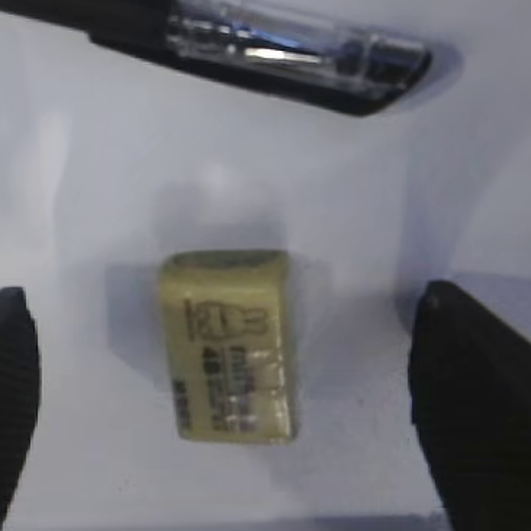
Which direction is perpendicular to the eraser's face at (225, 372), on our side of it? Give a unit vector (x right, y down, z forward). (-0.12, 0.47, -0.88)
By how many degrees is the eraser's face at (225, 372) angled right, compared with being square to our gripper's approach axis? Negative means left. -11
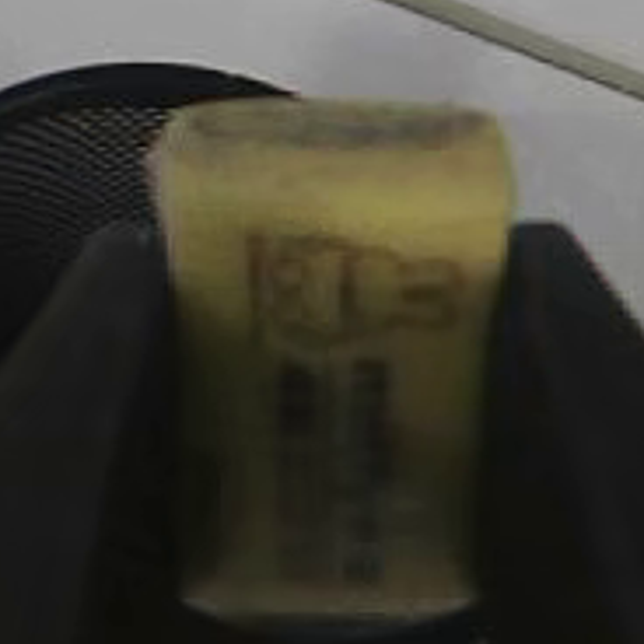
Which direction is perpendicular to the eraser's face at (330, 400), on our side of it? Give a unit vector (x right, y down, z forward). (0.02, 0.54, -0.84)
